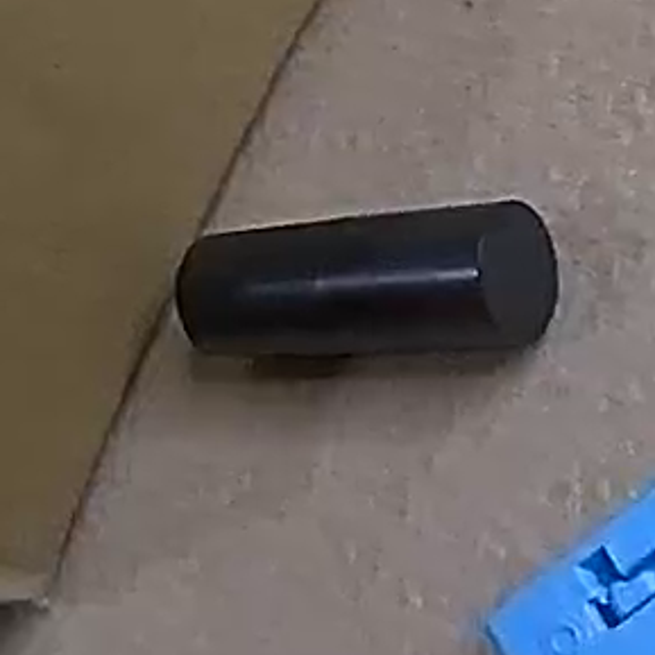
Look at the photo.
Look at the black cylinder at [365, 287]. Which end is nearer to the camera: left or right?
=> right
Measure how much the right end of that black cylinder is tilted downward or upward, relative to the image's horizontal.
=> up by 3°
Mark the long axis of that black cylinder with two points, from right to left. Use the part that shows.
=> [557, 276] and [175, 298]
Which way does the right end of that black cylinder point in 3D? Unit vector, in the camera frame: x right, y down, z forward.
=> x=0.78, y=-0.04, z=-0.63
